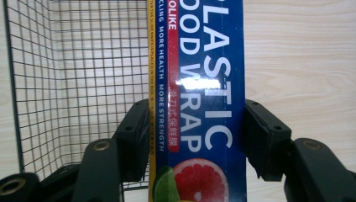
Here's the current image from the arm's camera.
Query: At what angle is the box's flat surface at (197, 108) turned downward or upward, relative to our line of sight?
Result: 3 degrees upward.
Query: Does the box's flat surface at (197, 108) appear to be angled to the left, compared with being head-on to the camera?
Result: No.
